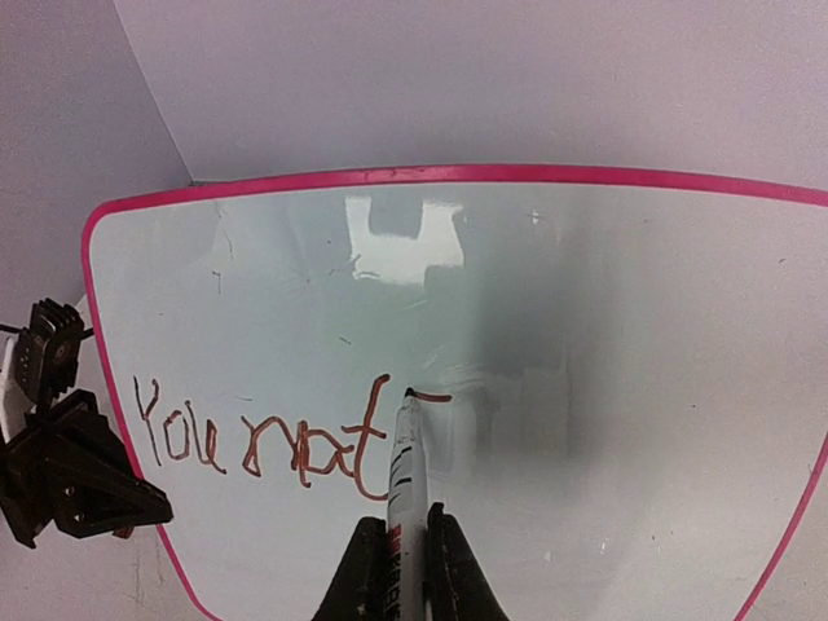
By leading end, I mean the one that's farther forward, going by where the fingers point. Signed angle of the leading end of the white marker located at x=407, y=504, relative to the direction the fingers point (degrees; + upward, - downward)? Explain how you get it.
Ends: upper x=410, y=388; lower x=404, y=620
Axis, lower to upper (right, down, forward): (0.00, -0.18, 0.98)
Fingers: (-0.02, -0.44, 0.90)
Result: -16
